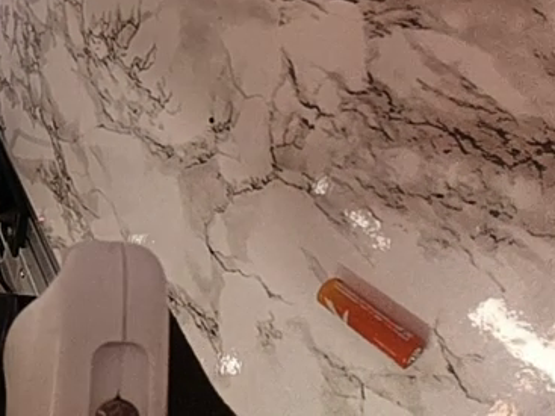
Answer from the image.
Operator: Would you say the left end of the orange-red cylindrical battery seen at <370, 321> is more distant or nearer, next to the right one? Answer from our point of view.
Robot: more distant
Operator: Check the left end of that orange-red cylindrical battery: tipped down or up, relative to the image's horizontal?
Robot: up
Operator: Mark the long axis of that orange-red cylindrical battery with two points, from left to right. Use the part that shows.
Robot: <323, 284> and <416, 358>
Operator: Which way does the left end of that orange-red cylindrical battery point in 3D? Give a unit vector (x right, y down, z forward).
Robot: (-0.65, -0.46, 0.61)
